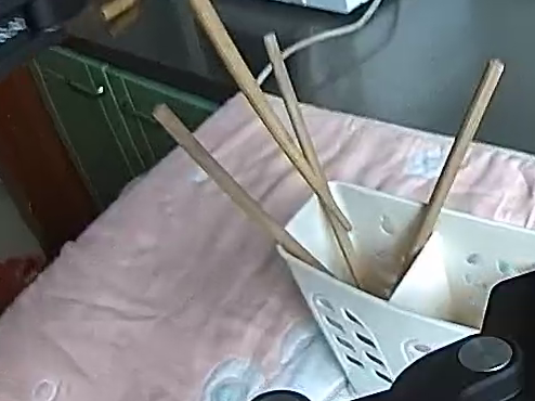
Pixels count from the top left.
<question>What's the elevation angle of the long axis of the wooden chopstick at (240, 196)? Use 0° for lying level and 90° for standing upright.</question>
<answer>69°.</answer>
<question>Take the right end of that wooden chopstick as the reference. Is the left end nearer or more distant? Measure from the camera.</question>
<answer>Nearer.</answer>
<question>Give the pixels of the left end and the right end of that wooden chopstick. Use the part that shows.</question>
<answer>(155, 107) and (329, 279)</answer>
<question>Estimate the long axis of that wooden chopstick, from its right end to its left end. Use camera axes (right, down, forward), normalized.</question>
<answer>x=-0.60, y=-0.57, z=-0.56</answer>
